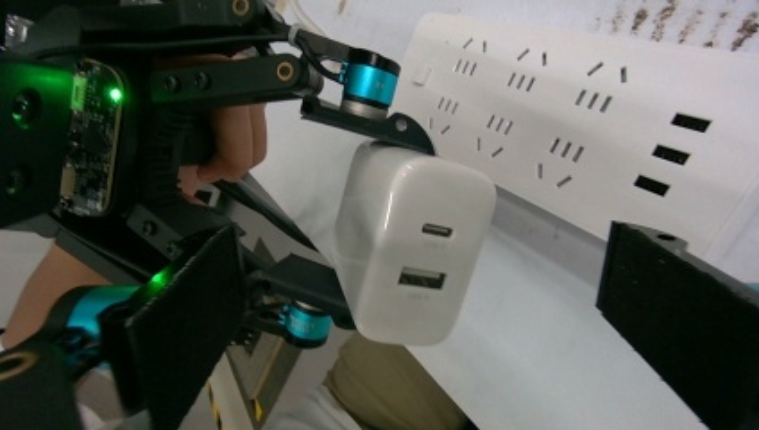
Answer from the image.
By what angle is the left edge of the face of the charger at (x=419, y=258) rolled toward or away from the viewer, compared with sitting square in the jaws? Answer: Toward the viewer by 9 deg
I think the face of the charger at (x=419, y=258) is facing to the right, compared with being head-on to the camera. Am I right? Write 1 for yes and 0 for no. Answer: 1
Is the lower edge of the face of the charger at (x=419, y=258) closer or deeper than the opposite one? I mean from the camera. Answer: Deeper
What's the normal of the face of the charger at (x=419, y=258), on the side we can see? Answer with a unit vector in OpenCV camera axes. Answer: (0.16, 0.27, -0.95)
